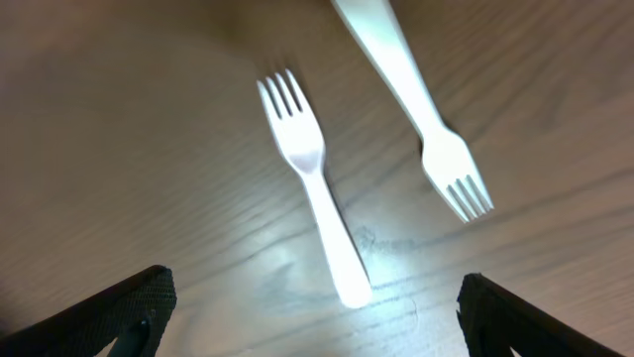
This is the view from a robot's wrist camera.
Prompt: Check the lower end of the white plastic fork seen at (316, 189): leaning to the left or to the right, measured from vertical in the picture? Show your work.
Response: Ends: lower (360, 307); upper (274, 74)
Result: To the right

